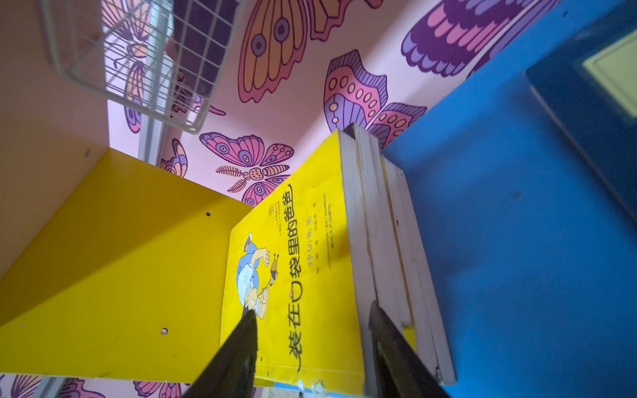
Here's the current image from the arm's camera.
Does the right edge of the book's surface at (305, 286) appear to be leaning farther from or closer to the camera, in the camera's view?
closer to the camera

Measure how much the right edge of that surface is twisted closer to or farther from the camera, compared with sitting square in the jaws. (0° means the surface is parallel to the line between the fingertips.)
closer to the camera by 55°

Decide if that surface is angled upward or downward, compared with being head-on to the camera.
upward

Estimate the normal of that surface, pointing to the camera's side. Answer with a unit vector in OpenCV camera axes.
x=-0.80, y=-0.27, z=-0.54

